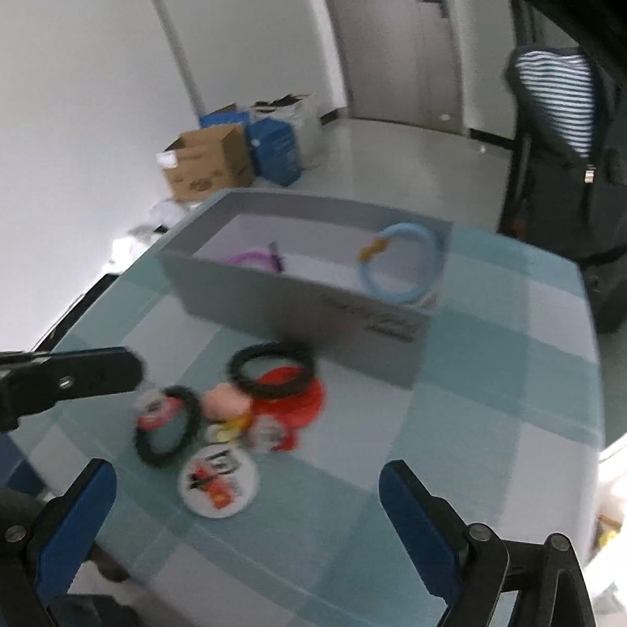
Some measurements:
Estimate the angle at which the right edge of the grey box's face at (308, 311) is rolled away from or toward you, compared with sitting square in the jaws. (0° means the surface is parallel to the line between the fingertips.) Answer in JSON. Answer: {"direction": "toward", "degrees": 32}
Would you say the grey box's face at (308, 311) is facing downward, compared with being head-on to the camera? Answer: Yes.
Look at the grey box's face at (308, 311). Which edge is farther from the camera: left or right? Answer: Left.
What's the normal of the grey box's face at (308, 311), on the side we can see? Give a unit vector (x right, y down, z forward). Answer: (-0.43, 0.66, -0.61)
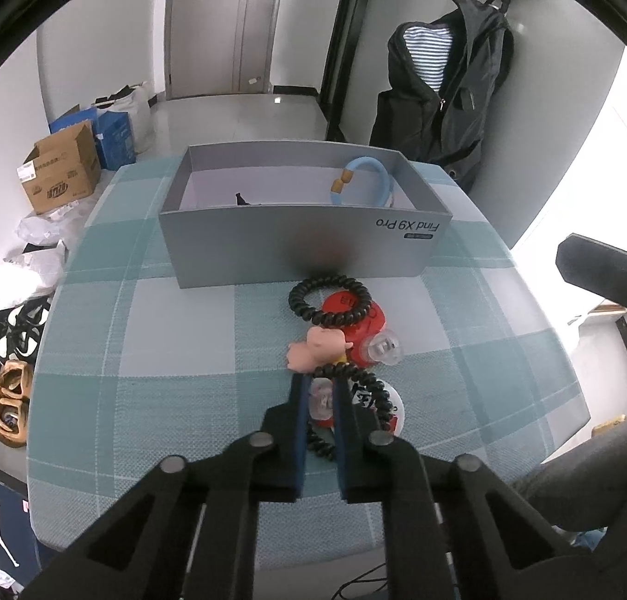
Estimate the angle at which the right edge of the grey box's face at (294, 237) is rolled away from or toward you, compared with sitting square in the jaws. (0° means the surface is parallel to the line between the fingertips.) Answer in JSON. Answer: {"direction": "away", "degrees": 10}
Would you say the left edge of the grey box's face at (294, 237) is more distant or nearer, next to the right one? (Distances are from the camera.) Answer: Nearer.
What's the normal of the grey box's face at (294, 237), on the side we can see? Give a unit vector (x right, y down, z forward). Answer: (0.17, 0.80, -0.58)
